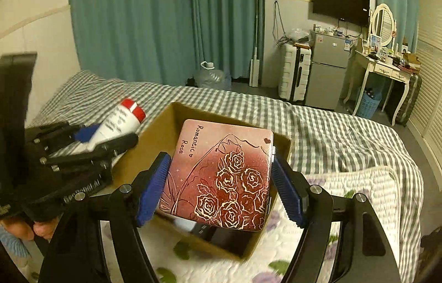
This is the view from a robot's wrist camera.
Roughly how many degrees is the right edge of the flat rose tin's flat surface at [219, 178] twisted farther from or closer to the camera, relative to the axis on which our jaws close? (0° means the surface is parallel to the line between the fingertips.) 4 deg closer
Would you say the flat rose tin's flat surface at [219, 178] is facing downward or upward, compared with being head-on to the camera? Up
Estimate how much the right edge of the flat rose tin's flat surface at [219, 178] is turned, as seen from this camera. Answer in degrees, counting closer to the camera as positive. 4
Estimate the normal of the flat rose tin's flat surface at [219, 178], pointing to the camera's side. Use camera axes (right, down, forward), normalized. x=-0.06, y=-0.45, z=-0.89
